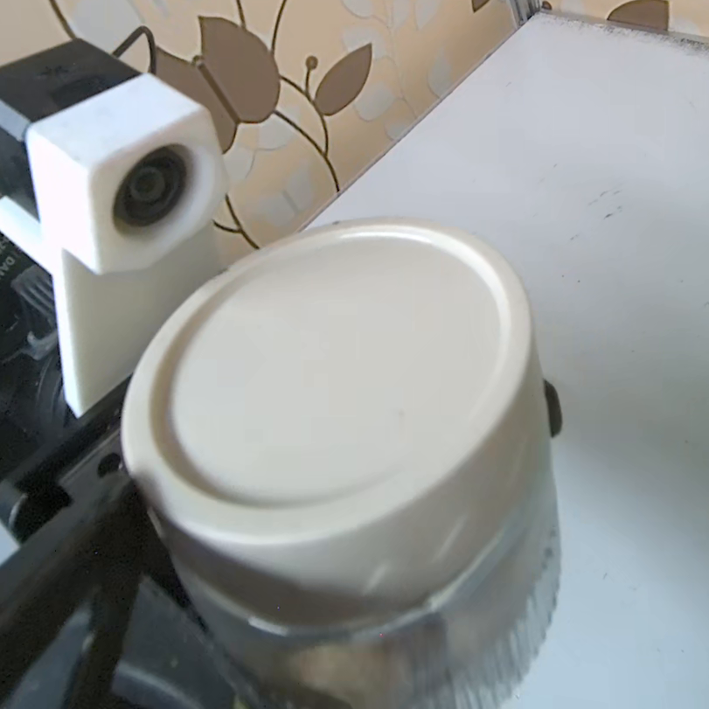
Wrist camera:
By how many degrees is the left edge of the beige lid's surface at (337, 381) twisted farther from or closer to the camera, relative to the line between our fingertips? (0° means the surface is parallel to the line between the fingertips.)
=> 11° farther from the camera.
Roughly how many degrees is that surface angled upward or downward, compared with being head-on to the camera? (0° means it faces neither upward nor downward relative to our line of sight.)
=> 39° upward.
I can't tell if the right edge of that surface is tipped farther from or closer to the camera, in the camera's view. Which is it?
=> Closer to the camera.
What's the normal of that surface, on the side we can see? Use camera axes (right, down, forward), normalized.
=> [-0.26, -0.64, -0.73]
